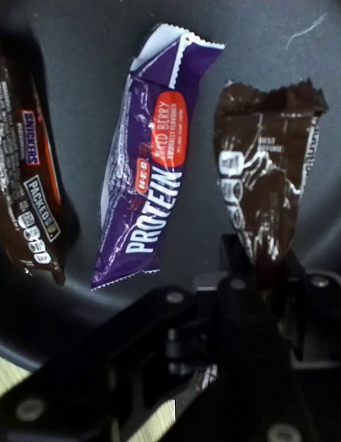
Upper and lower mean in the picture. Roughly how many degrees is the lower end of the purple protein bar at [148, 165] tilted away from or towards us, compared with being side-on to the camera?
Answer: 27° away from us.
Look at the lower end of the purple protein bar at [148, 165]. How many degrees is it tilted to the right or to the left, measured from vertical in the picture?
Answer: 12° to the left.
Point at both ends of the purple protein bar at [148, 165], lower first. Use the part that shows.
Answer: [120, 296] and [179, 26]
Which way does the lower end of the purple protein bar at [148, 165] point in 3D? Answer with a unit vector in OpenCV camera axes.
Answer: x=-0.22, y=0.83, z=0.51
